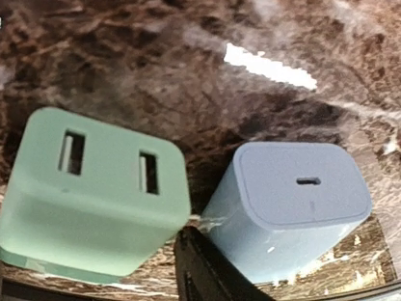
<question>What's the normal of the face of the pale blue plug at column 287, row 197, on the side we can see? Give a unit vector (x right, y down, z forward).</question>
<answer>(0.33, -0.50, -0.80)</answer>
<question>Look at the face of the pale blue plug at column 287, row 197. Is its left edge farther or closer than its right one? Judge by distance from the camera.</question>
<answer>closer</answer>
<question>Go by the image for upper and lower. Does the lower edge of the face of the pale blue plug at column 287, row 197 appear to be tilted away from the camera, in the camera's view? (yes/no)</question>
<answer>no</answer>
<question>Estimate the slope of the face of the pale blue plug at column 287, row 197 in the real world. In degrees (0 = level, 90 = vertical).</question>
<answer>81°</answer>
